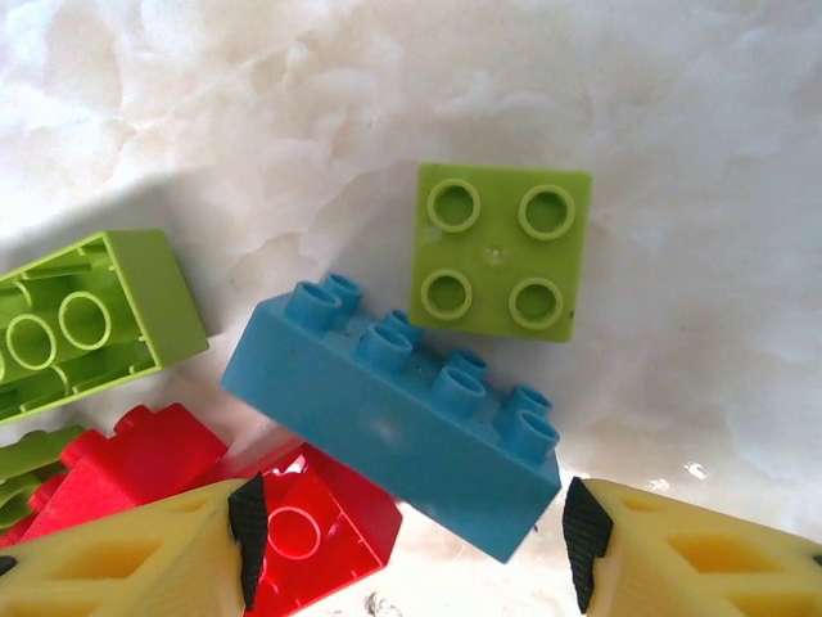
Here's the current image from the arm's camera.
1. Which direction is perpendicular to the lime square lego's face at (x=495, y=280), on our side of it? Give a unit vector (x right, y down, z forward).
[-0.18, 0.12, -0.98]
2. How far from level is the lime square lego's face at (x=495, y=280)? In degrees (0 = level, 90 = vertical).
3°
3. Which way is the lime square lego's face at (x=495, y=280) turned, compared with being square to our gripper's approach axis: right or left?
left
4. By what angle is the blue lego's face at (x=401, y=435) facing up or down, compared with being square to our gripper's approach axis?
up by 17°
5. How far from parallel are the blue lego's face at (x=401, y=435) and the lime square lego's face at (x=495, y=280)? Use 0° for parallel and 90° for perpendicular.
2°
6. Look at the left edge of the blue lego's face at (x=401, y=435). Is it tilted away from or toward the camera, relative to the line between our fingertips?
away
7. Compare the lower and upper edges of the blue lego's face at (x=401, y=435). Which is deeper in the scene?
lower
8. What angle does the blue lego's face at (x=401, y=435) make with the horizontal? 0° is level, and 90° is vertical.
2°
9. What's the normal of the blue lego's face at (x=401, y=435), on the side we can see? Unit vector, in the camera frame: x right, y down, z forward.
[-0.17, 0.15, -0.98]
